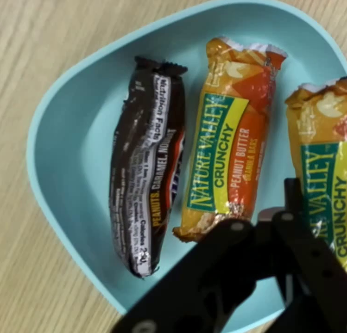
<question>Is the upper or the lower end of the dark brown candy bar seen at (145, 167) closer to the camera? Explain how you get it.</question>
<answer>Ends: lower (134, 277); upper (156, 60)
Axis, upper to lower (right, down, forward): [-0.10, 0.98, 0.16]
Result: Upper.</answer>
